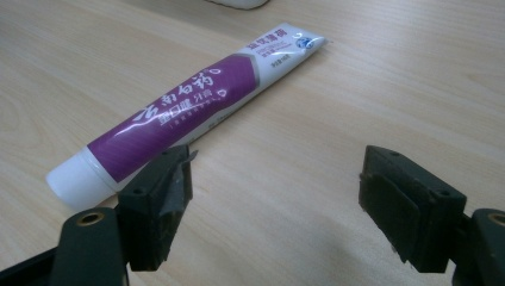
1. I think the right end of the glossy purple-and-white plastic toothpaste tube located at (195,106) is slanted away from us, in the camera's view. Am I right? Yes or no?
yes
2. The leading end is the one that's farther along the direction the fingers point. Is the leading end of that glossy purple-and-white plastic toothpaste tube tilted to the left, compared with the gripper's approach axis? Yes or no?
no
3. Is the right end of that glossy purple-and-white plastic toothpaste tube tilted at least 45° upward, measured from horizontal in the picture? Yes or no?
no
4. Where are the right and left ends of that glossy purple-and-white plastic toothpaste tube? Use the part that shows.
(316,24) and (60,198)
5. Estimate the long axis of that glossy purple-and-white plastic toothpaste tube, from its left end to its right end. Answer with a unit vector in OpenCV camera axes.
[0.71, -0.59, 0.39]
